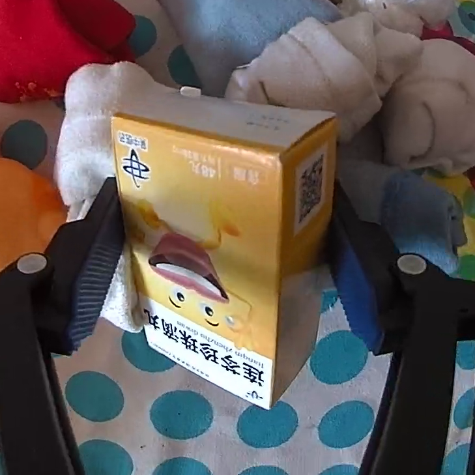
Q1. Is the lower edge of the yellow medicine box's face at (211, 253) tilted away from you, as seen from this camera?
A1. yep

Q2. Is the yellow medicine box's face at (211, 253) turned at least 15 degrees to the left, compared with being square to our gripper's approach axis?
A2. yep

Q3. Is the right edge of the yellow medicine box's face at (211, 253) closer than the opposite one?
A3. yep

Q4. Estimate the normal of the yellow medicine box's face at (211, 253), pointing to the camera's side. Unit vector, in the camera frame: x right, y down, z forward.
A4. [-0.49, 0.47, -0.74]

